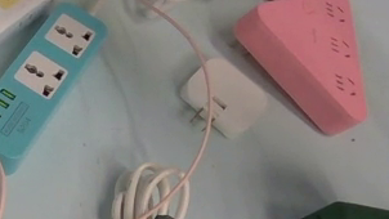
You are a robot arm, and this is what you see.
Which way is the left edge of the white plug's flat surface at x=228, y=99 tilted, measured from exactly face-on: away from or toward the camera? toward
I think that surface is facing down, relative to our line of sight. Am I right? nope
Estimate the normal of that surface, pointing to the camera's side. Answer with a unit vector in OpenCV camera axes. x=0.40, y=-0.44, z=-0.81
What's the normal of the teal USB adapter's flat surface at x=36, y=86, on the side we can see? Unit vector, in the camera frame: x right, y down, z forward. x=0.45, y=-0.49, z=-0.75
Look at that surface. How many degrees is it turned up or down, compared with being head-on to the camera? up by 33°
